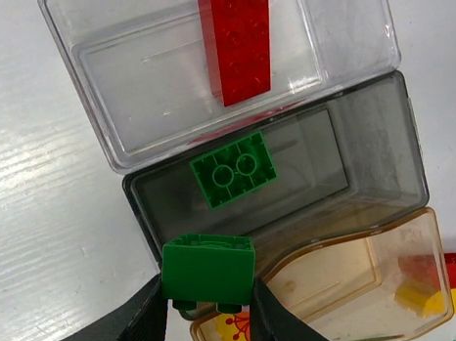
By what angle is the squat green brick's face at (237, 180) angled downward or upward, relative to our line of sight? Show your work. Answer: Normal (right, down, forward): [0.33, 0.04, -0.94]
Result: 4 degrees downward
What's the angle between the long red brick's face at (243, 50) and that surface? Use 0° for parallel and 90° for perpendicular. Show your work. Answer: Normal (right, down, forward): [0.40, 0.54, -0.74]
Other normal: [0.33, 0.04, -0.94]
Result: 31 degrees
